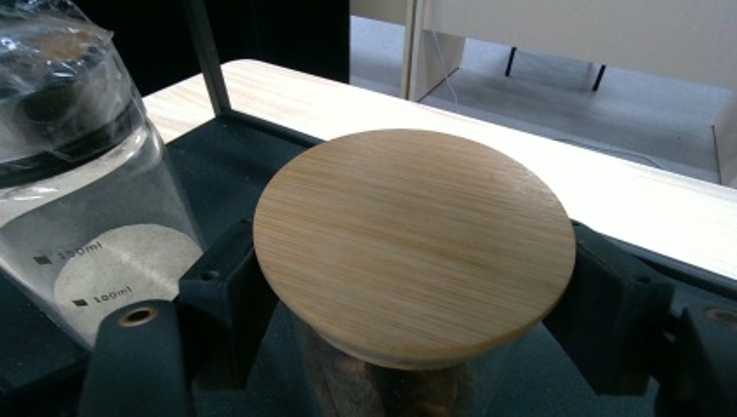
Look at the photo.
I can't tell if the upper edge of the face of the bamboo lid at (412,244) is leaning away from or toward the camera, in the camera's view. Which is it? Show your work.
Normal (right, down, forward): x=0.00, y=-0.71, z=-0.70
Result: Away.
